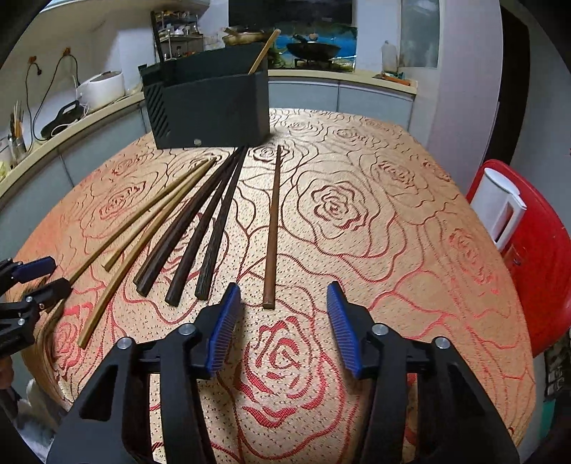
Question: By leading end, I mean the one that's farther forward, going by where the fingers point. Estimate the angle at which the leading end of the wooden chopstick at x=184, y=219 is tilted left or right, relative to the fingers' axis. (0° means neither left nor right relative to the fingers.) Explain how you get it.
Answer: Ends: upper x=239, y=150; lower x=137, y=292
Axis, lower to upper (right, down, forward): (0.16, -0.68, 0.72)
Fingers: (-0.01, -0.25, 0.97)
Result: 11° right.

